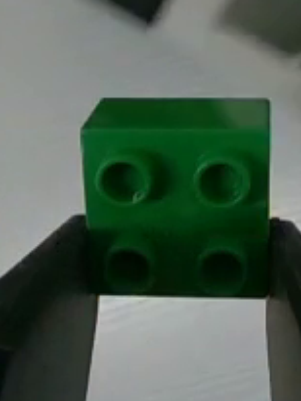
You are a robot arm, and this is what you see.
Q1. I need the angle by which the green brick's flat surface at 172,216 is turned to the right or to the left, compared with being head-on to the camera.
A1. 8 deg left.

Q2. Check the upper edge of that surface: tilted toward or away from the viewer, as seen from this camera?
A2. Toward.

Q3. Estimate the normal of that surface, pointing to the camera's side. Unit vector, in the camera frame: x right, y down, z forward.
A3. (-0.16, 0.34, -0.93)

